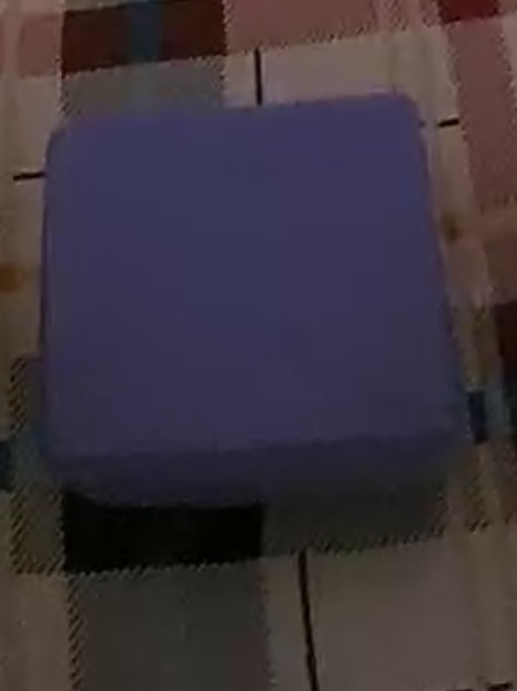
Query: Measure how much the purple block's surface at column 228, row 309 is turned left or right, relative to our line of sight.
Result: left by 8°
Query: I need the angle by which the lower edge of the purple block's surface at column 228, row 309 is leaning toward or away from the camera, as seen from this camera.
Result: toward by 16°
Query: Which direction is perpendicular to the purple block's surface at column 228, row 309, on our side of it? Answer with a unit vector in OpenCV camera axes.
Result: (-0.11, -0.25, -0.96)
